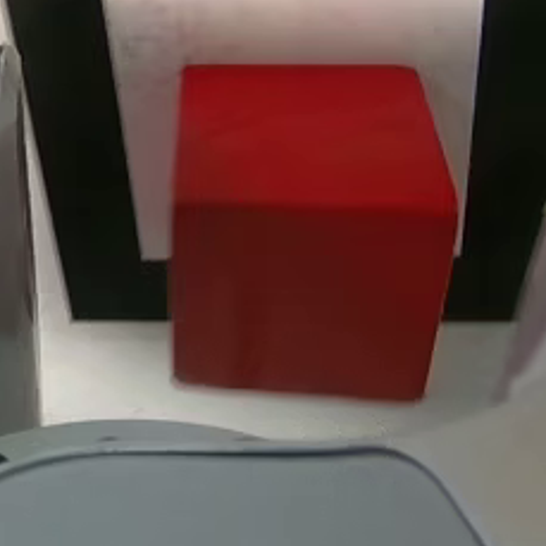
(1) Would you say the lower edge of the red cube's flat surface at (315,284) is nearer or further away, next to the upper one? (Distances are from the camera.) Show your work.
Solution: Normal (right, down, forward): x=0.02, y=0.64, z=-0.77
Result: further away
